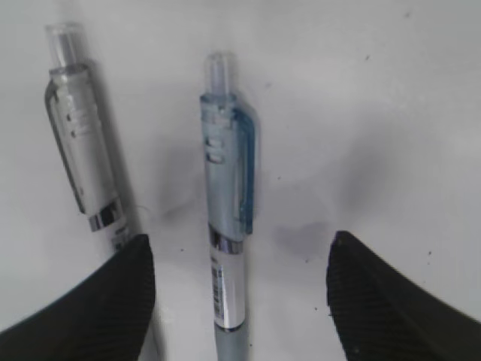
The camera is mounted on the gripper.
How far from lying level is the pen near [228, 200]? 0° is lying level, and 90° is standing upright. 2 deg
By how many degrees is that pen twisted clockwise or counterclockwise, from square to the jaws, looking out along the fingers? 1 deg CCW
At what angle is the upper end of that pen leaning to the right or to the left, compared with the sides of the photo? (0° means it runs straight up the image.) 2 deg left
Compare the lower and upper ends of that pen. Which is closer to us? upper
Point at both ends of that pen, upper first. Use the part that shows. [223, 52] and [232, 360]
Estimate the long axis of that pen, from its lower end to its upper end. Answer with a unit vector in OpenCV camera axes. (-0.01, -0.92, -0.39)
